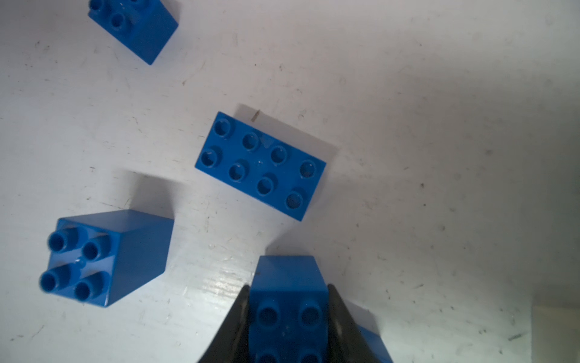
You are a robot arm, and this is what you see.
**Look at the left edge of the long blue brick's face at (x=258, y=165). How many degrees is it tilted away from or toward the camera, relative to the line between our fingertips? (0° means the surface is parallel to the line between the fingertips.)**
4° away from the camera

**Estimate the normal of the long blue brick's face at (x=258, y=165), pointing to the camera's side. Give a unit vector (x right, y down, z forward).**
x=-0.07, y=-0.04, z=-1.00

